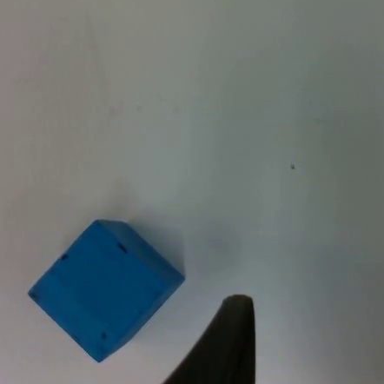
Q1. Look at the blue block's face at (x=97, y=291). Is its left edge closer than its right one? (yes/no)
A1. no

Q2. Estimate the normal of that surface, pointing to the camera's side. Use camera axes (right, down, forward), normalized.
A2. (-0.17, -0.08, -0.98)

